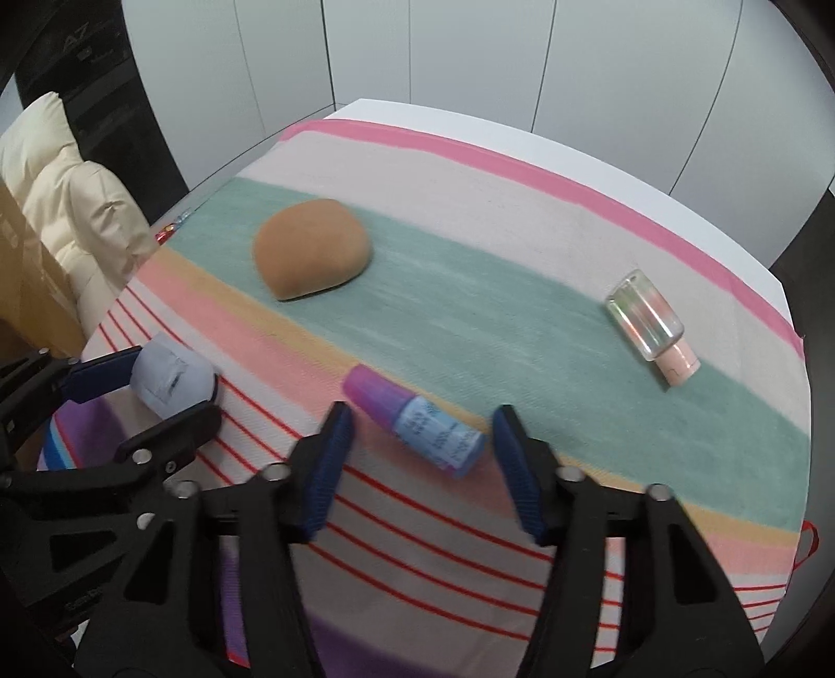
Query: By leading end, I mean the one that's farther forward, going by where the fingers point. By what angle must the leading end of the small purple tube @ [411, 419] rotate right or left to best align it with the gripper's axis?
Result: turn it right by 54°
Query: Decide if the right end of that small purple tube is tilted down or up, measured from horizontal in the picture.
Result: down
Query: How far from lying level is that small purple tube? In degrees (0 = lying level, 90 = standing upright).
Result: 11°
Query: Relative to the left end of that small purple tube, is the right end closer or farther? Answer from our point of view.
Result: closer
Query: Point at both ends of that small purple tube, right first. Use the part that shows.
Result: [475, 461] and [348, 374]
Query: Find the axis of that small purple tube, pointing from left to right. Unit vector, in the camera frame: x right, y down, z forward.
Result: x=0.78, y=0.44, z=-0.45
